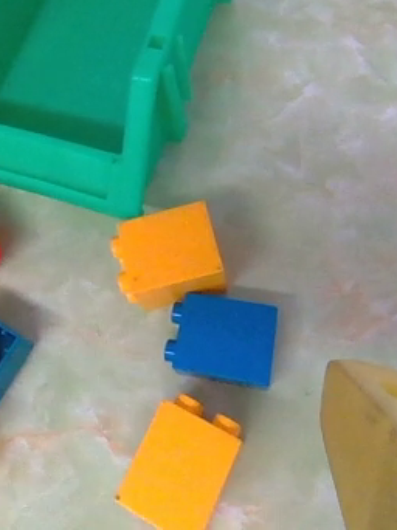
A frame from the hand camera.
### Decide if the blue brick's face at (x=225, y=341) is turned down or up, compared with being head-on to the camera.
up

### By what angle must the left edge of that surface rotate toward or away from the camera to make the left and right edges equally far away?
turn it toward the camera by 3 degrees

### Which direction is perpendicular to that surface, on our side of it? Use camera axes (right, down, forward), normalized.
[-0.10, -0.28, -0.96]

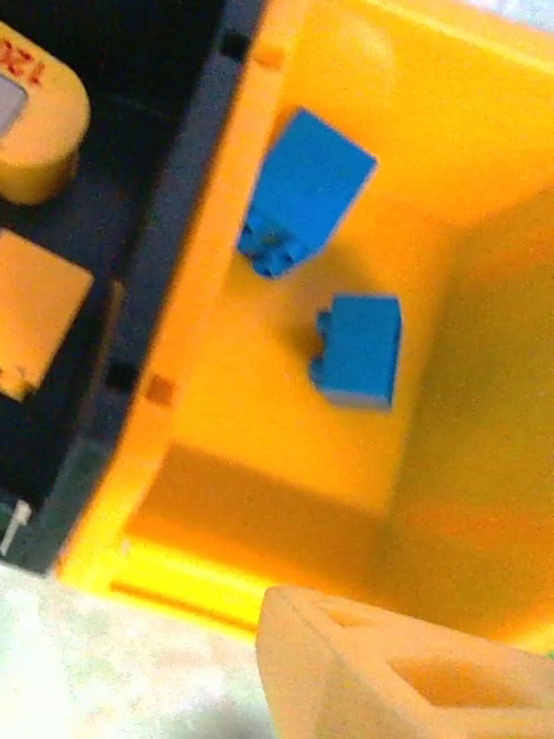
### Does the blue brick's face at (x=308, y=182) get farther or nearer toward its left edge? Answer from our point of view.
nearer

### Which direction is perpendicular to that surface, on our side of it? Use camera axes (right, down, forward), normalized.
[0.41, -0.12, -0.90]

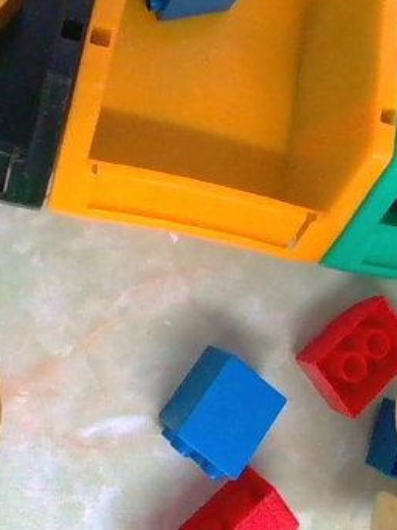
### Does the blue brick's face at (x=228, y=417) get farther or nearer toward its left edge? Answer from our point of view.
nearer

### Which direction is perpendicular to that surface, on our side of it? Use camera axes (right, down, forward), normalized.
[0.28, 0.00, -0.96]

